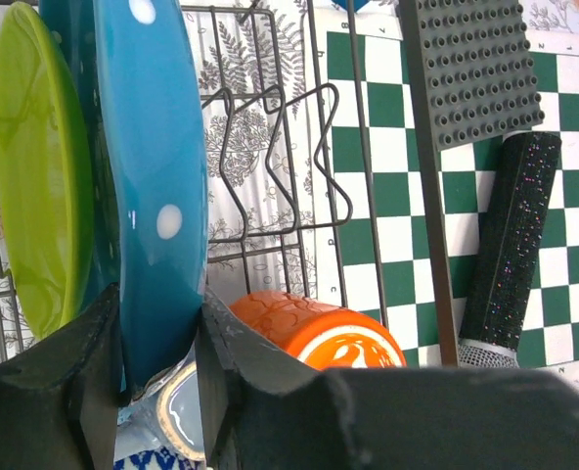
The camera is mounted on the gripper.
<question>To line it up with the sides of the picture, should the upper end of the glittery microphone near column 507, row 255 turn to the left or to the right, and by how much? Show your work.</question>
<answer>Ends: upper column 534, row 132; lower column 481, row 371
Result: Turn it left by 13 degrees.</answer>
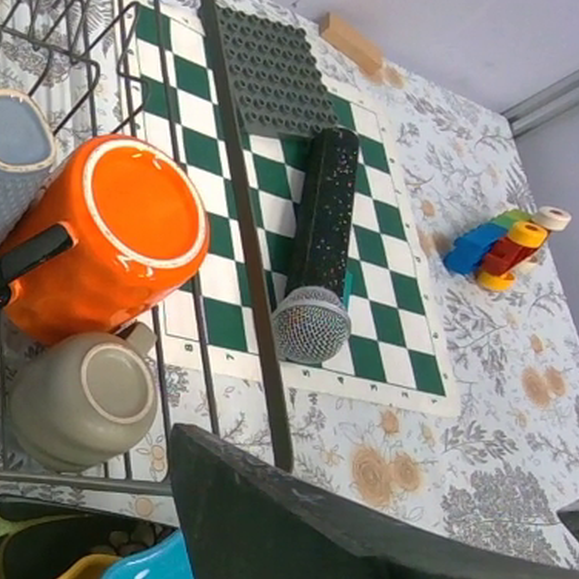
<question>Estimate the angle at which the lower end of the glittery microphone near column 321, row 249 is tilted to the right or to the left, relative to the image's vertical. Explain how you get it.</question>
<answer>Ends: lower column 303, row 363; upper column 340, row 128
Result: Left by 9 degrees.</answer>
